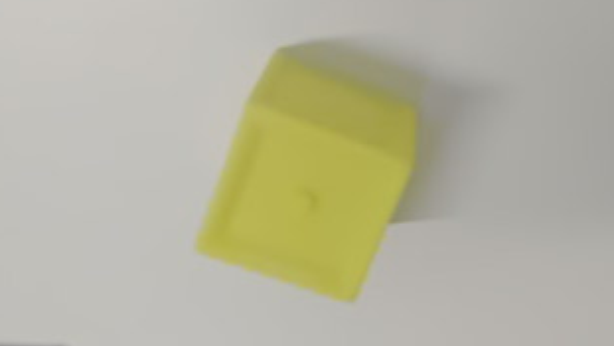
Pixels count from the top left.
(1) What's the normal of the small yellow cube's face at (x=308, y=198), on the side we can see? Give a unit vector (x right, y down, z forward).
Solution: (-0.11, 0.30, -0.95)
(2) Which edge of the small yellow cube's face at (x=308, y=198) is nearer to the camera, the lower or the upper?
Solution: Upper
